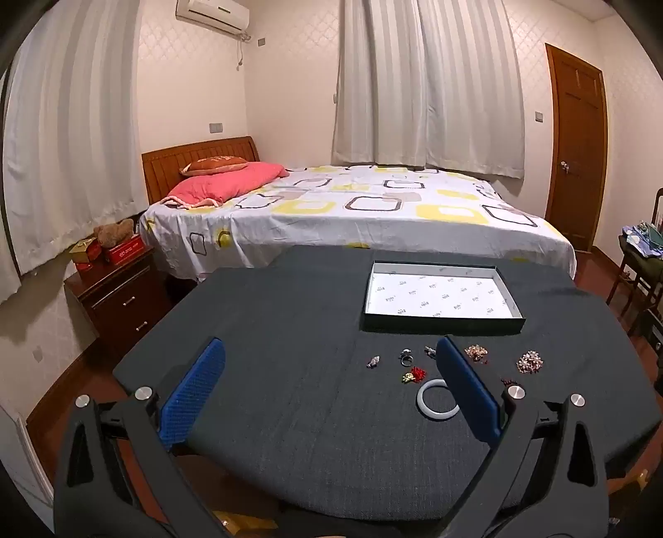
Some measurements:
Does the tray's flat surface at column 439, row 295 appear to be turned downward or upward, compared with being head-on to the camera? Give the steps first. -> Normal (right, down, forward): x=-0.07, y=-0.87, z=-0.50
Result: Up.
